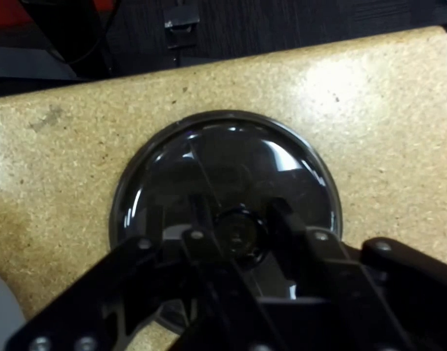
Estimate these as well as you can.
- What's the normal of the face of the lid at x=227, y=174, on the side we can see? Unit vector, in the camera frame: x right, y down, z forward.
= (0.17, 0.12, -0.98)
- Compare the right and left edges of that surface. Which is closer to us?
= the left edge
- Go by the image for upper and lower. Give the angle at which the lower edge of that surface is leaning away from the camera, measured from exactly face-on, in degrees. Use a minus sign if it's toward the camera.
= 7
